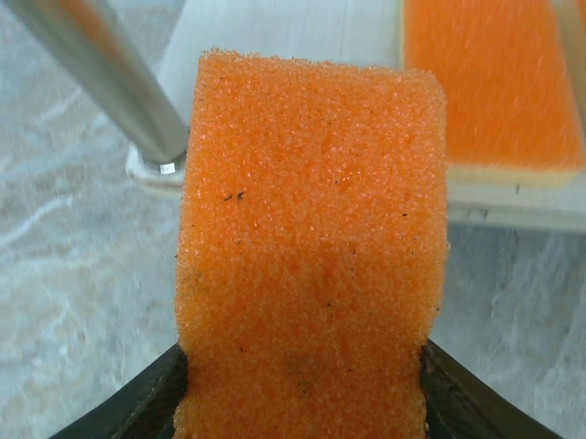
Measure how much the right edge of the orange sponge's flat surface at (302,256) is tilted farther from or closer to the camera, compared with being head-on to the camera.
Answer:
Farther by 3 degrees
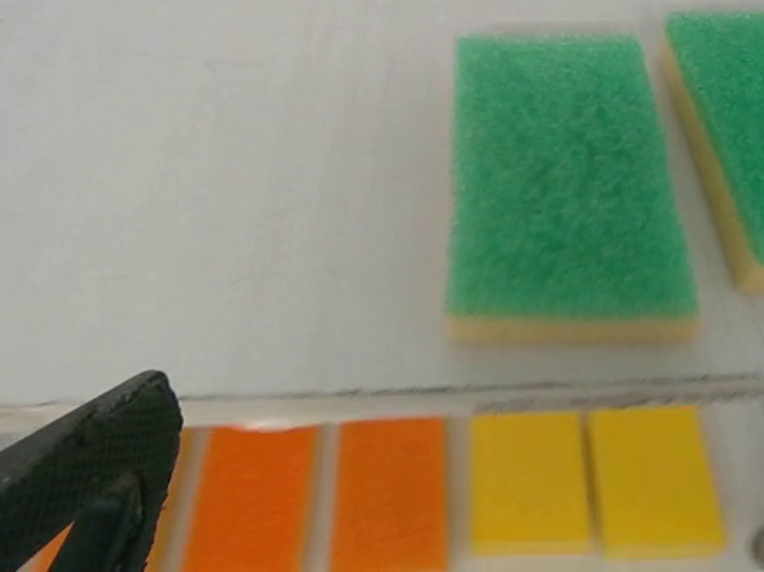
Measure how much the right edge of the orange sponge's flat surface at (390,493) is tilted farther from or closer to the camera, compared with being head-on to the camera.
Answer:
Closer by 7 degrees
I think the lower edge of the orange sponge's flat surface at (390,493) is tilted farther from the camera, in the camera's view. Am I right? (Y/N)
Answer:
N
